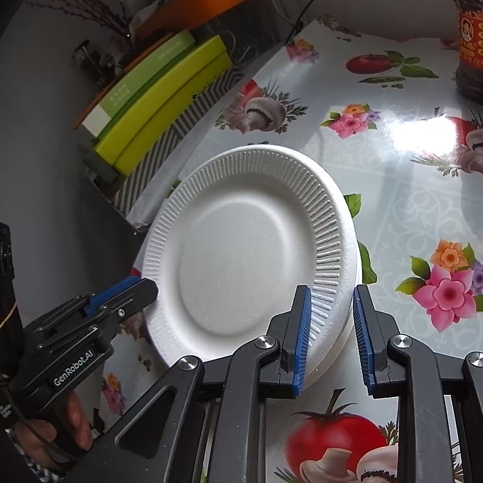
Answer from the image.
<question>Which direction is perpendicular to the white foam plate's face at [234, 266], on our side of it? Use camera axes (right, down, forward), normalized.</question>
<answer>x=-0.58, y=-0.27, z=-0.77</answer>
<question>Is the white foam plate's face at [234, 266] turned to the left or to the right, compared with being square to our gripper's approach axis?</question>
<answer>Left</answer>
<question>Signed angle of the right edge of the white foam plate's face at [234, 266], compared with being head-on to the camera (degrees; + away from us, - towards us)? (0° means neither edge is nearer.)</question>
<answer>-38</answer>
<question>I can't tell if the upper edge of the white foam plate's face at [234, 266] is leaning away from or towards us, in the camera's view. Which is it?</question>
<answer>Away</answer>
